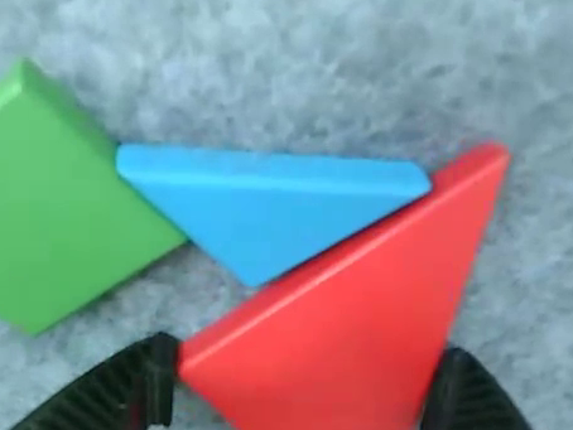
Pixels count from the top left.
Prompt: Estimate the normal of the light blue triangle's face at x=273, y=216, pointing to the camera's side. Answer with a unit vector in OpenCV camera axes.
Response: (0.19, 0.57, -0.80)

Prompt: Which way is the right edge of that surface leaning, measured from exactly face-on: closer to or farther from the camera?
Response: farther

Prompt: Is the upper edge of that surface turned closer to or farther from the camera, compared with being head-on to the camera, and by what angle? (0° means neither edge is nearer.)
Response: closer by 36 degrees

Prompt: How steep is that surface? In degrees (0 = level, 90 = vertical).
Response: 9 degrees

